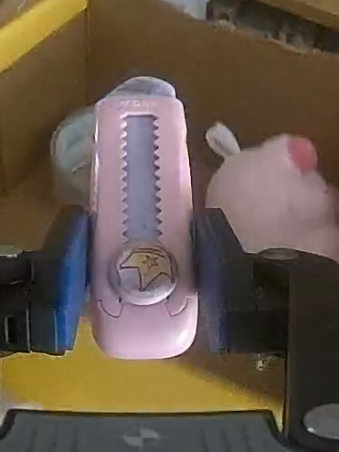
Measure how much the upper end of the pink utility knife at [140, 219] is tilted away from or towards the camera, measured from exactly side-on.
away from the camera by 29 degrees
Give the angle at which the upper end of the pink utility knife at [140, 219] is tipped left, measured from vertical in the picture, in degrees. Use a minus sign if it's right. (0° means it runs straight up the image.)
1
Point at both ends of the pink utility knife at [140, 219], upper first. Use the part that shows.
[137, 77] and [144, 361]
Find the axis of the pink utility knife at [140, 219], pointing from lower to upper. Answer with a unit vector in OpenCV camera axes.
[-0.05, -0.89, 0.46]
